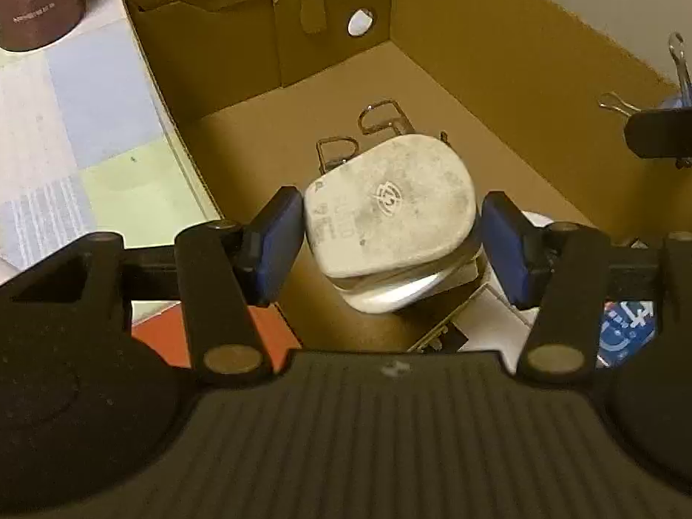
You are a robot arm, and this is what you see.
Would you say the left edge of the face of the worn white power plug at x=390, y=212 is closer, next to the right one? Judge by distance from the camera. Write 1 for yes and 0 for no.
0

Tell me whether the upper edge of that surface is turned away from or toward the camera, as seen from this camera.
Away from the camera.

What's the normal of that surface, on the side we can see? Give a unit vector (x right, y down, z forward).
x=-0.25, y=-0.32, z=-0.91

